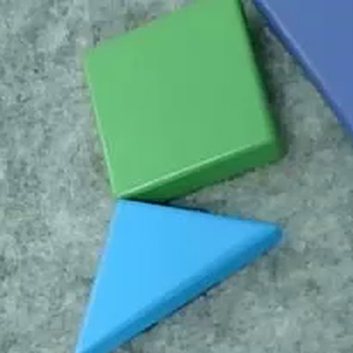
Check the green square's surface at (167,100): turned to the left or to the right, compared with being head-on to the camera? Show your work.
Normal (right, down, forward): (-0.29, -0.37, -0.88)
Result: to the left
